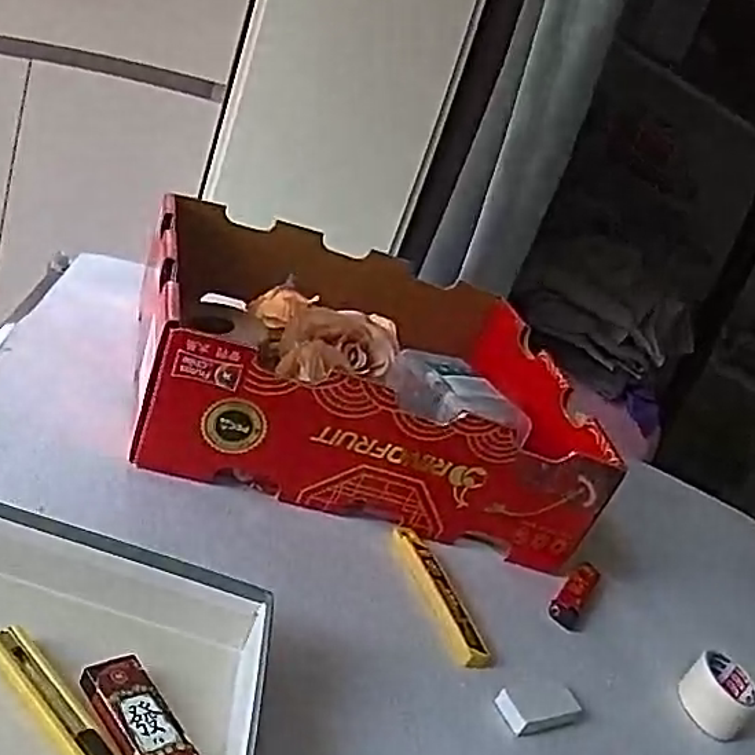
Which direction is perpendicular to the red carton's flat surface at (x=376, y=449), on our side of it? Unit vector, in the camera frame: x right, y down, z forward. (0.19, 0.50, -0.85)
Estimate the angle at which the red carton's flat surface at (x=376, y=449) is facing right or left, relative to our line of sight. right by 12 degrees
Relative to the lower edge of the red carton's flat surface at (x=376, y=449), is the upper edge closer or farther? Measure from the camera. closer
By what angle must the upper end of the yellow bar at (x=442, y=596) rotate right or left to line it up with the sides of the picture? turn it right by 30 degrees
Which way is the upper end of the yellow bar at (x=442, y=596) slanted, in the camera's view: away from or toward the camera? away
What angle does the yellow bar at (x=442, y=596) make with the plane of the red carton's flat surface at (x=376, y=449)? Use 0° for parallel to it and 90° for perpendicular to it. 76 degrees
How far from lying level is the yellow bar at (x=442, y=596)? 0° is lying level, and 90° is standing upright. 0 degrees
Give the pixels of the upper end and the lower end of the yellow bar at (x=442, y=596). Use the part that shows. (x=400, y=525) and (x=482, y=669)
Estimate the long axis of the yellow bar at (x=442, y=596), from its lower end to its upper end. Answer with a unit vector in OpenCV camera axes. (-0.41, -0.53, 0.74)
